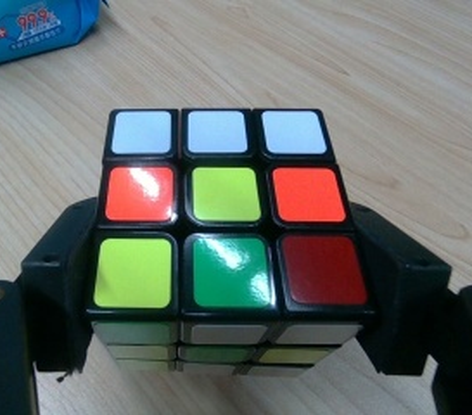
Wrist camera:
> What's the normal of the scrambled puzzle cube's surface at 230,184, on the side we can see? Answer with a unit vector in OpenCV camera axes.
(0.11, -0.49, -0.86)
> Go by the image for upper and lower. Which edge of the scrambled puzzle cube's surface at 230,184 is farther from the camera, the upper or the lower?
Upper.
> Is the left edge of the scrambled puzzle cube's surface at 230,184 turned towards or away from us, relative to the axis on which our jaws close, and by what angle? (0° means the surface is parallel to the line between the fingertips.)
Away by 2 degrees.
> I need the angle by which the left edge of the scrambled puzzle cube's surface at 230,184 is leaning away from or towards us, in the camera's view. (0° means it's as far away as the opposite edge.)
Towards by 6 degrees.
